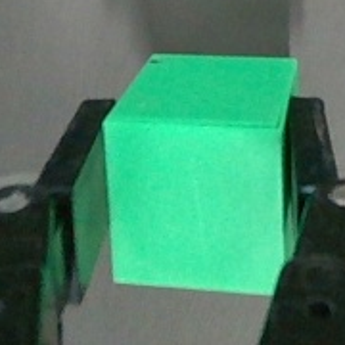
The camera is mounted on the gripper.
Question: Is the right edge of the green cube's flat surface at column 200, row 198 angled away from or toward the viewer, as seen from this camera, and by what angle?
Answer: 13 degrees toward

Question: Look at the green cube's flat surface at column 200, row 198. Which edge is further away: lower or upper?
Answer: lower

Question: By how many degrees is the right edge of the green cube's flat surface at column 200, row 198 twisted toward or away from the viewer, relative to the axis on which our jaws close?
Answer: 8 degrees toward

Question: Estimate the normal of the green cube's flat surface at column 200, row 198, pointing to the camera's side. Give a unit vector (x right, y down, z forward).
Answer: (-0.23, 0.39, -0.89)

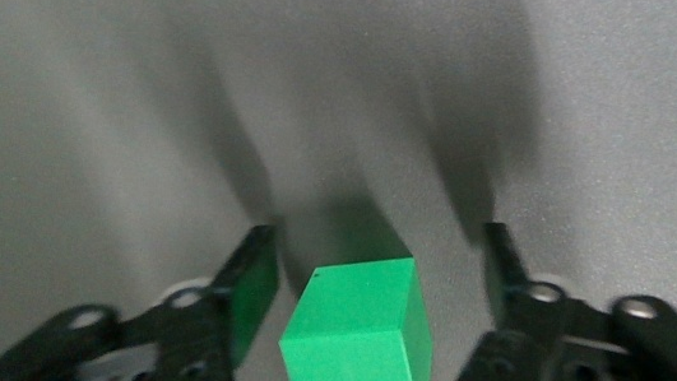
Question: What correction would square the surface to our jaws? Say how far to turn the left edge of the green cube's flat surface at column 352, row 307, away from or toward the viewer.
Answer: turn it 8 degrees toward the viewer

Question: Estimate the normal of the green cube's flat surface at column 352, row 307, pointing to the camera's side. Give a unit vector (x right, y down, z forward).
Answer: (-0.20, -0.91, -0.37)

